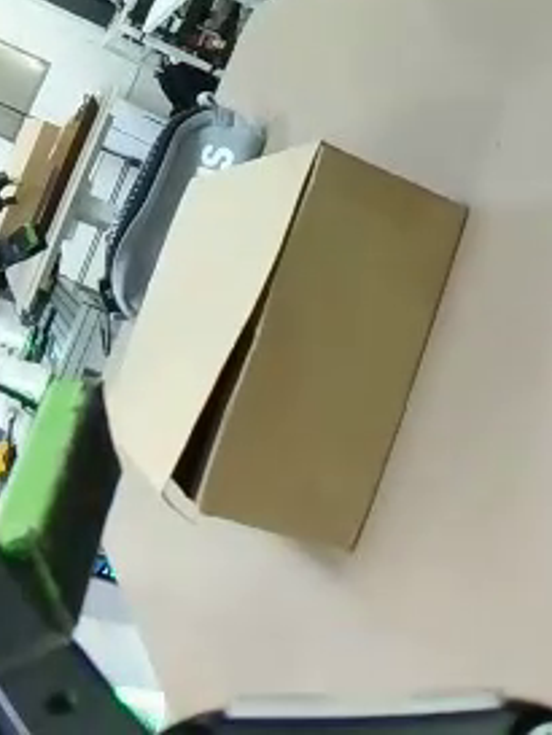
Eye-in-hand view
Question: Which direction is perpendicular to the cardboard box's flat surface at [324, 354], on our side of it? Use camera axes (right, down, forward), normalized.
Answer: (0.29, 0.17, -0.94)

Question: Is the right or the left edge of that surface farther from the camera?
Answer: Right

